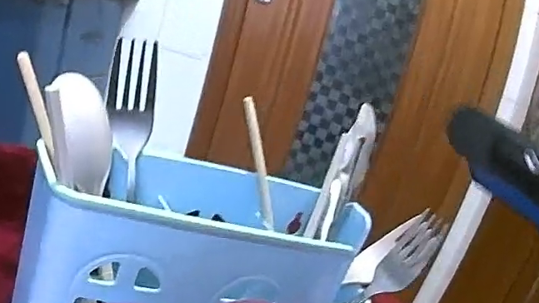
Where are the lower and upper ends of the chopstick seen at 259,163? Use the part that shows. 269,230 and 246,96
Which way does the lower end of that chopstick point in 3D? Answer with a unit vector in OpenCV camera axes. [0.14, 0.97, 0.21]
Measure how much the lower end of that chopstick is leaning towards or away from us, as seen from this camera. Away from us by 13°.
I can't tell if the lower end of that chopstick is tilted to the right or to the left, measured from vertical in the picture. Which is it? To the right.
